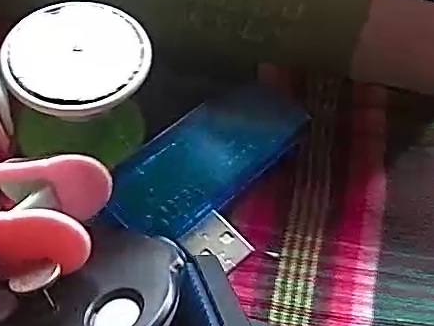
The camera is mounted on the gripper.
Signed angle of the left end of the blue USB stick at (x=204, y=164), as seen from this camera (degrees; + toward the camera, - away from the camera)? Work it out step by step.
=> Ends: left (x=109, y=228); right (x=297, y=98)
Axis, right to left (right, down, forward): x=-0.76, y=0.52, z=-0.40
Result: 23
